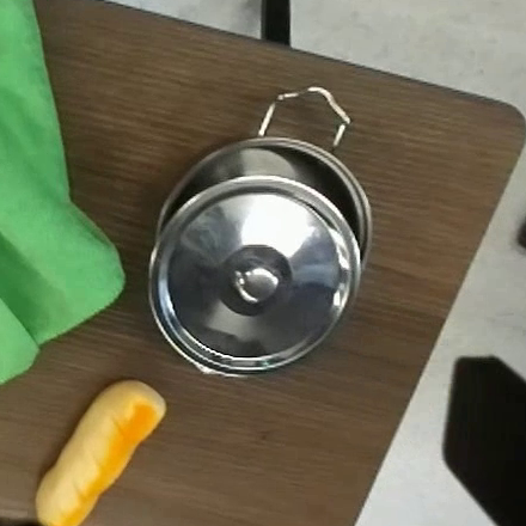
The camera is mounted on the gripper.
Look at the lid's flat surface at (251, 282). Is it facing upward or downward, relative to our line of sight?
Down.
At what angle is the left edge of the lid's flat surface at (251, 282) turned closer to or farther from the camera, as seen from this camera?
2 deg closer.
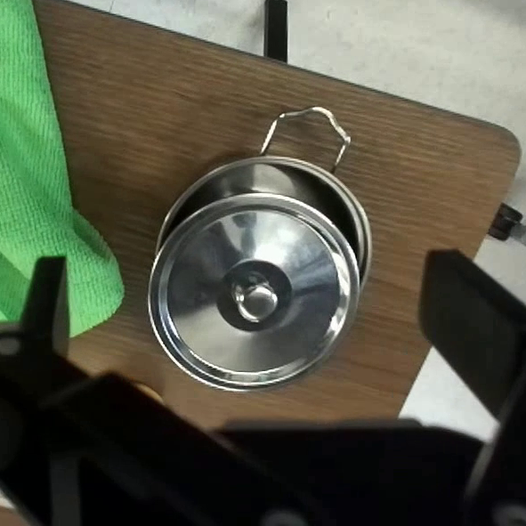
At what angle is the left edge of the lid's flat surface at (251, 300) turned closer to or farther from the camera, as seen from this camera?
6 deg closer.
